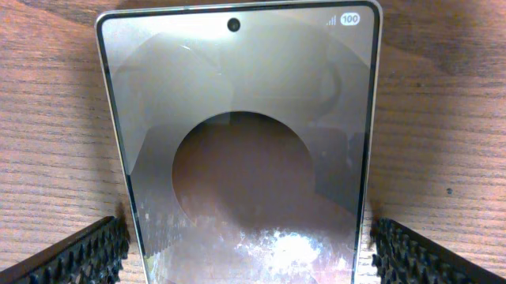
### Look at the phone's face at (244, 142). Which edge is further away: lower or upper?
lower

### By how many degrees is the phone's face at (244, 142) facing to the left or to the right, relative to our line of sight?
2 degrees left

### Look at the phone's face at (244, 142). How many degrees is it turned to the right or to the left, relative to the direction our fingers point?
0 degrees

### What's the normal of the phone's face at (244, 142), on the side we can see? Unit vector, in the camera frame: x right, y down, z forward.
(-0.01, 0.28, -0.96)

